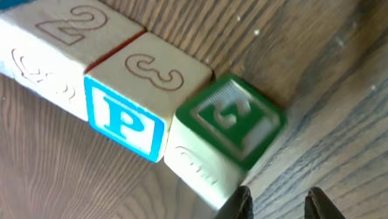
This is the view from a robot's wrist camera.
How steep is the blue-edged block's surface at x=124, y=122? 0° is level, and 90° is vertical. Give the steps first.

Normal (right, down, forward): [-0.51, 0.60, -0.62]
Up: [-0.52, 0.62, -0.59]
Result: 2 deg

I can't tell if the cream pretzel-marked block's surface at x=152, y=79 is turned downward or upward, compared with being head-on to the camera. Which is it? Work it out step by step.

Normal (right, down, forward): [0.13, -0.51, -0.85]
Result: upward

